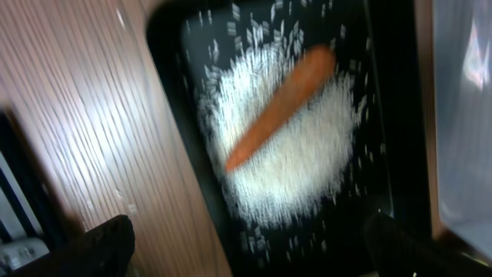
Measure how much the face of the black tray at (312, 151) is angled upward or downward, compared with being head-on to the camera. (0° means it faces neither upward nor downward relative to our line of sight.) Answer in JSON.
{"direction": "down", "degrees": 19}
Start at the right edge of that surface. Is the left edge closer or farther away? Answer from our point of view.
closer
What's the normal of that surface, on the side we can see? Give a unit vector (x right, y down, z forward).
x=0.11, y=0.26, z=-0.96
